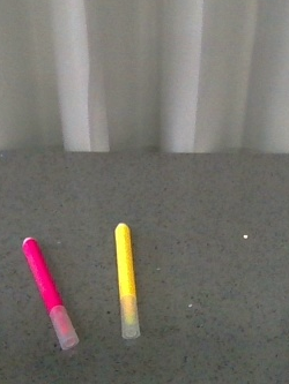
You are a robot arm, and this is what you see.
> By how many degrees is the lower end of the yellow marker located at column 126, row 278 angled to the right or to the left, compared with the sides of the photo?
5° right.
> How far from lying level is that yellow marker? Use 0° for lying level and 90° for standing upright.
8°.
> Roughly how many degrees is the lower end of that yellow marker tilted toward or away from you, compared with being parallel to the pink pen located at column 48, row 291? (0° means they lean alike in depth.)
1° away.
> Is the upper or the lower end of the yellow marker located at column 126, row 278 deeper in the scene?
Upper.
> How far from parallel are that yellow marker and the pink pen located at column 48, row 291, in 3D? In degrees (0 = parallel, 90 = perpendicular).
22°.
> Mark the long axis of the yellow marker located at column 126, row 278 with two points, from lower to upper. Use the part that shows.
column 131, row 338 and column 121, row 223
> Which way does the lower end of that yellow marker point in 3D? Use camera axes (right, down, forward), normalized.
(0.10, 0.73, -0.67)
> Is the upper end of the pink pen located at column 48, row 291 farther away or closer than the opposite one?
Farther away.
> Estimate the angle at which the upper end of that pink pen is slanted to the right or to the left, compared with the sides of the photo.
22° left.
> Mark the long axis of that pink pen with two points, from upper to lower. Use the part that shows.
column 26, row 238 and column 71, row 347
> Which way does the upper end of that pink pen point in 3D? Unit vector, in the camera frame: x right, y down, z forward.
(-0.47, -0.60, 0.65)
